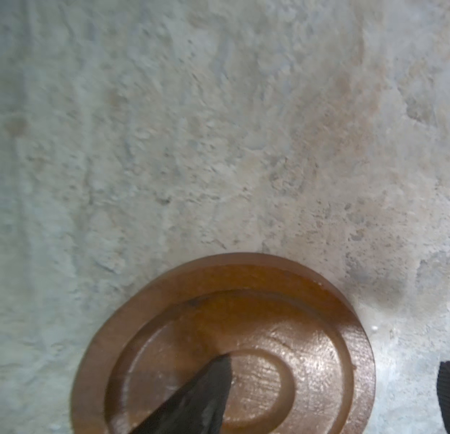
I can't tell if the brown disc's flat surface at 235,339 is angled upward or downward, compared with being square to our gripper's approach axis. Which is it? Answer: Up
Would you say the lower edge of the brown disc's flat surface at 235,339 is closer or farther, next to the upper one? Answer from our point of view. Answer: Farther
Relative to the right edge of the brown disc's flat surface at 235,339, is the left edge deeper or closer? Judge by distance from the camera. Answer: Deeper
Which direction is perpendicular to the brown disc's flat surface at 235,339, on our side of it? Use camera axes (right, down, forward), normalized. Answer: x=-0.22, y=0.19, z=-0.96
